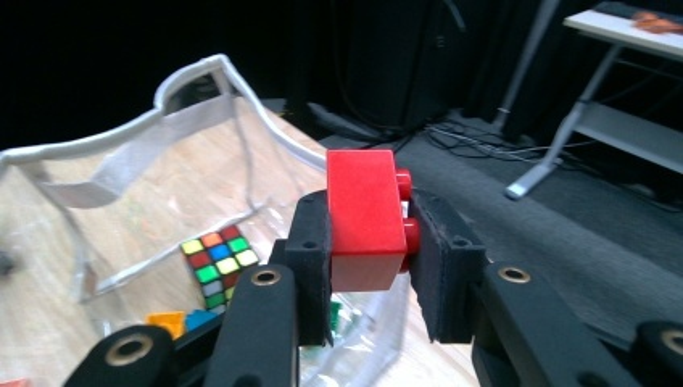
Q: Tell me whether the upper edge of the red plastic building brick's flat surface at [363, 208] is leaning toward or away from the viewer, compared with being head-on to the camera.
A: away from the viewer
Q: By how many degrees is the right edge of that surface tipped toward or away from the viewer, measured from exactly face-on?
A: 4° away from the viewer
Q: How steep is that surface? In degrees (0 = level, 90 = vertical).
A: 18°
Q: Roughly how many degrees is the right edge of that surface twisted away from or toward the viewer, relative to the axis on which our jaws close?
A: 0°
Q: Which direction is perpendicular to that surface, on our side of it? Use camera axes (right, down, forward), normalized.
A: x=0.01, y=-0.53, z=-0.85
